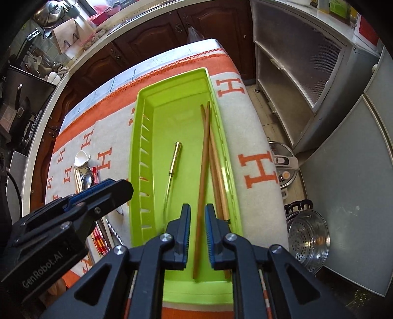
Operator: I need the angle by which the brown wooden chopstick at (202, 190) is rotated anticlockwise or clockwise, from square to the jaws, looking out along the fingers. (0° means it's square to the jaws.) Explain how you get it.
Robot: Ends: upper (208, 101); lower (194, 279)
Axis, lower to upper (right, down, forward): [0.08, -0.95, 0.31]
Fingers: [0.00, -0.19, 0.98]
Result: clockwise by 5°
